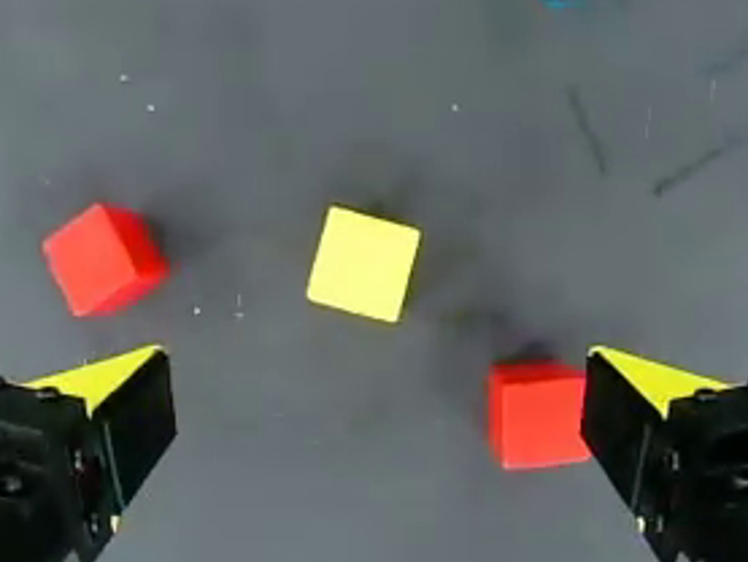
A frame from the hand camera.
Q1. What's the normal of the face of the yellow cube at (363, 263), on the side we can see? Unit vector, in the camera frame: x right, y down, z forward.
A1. x=-0.02, y=0.02, z=-1.00

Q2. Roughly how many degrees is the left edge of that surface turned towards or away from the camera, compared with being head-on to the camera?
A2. Away by 2°

